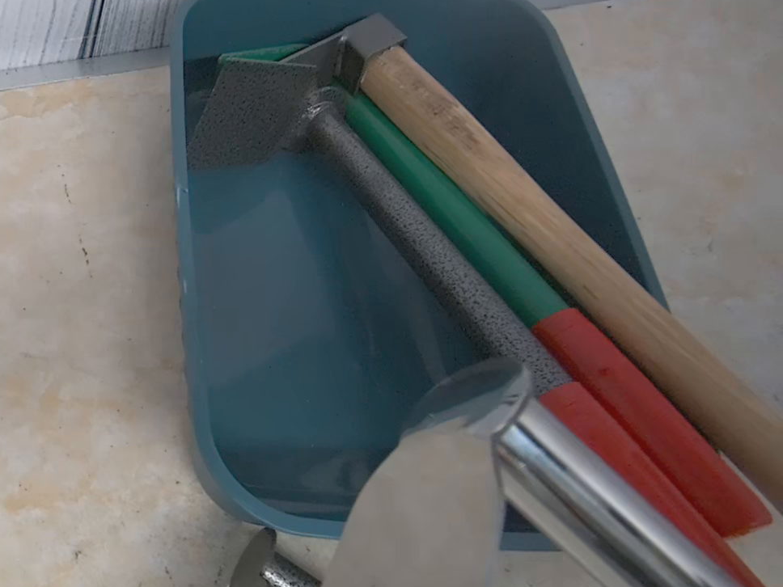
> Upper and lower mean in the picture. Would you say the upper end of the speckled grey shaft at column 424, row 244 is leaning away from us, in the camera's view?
Yes.
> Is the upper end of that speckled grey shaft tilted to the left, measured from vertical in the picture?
Yes.
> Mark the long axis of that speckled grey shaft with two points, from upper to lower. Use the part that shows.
column 314, row 114 and column 547, row 392
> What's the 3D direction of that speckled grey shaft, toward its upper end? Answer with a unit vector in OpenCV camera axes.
(-0.54, -0.77, 0.33)
